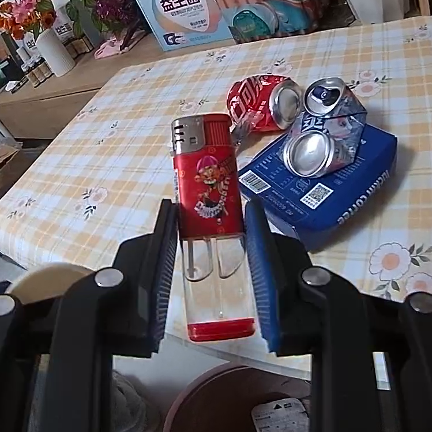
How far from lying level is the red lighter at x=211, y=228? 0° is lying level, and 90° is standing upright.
31°
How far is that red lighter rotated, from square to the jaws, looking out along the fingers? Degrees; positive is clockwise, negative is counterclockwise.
-7
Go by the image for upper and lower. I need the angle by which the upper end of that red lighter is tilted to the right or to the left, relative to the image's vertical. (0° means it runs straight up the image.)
left by 5°
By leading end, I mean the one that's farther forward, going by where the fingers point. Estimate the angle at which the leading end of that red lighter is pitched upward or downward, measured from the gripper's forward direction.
up by 52°
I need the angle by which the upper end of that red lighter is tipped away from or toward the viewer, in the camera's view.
away by 7°
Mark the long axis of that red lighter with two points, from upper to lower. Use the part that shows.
x=201, y=115 and x=221, y=339
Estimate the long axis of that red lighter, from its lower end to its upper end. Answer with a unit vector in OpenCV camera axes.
(-0.09, -0.98, 0.15)
